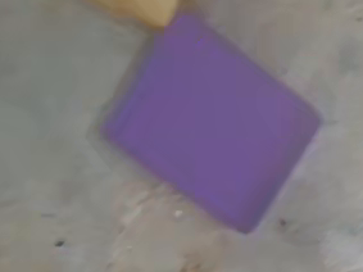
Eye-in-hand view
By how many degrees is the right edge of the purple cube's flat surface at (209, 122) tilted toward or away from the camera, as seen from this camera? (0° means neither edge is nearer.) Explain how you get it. Normal (right, down, forward): (-0.36, -0.19, -0.91)
Result: toward by 20 degrees
